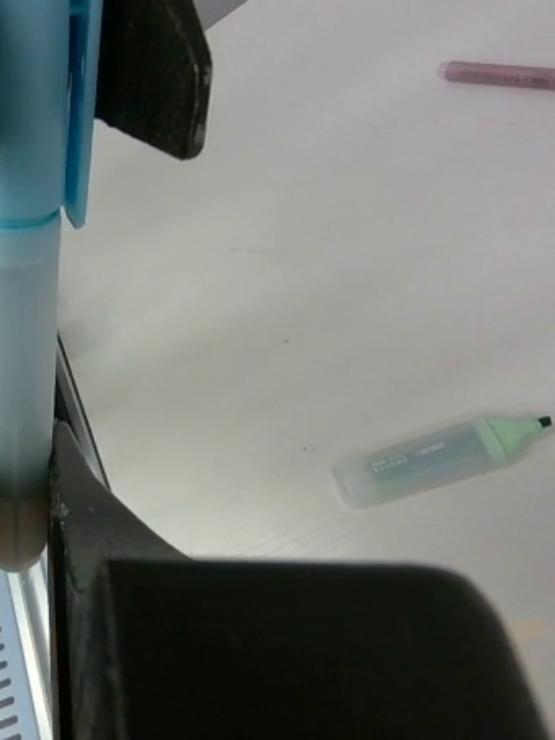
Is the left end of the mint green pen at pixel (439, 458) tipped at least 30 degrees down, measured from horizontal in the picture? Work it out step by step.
Ends: left (340, 490); right (554, 422)
Result: No

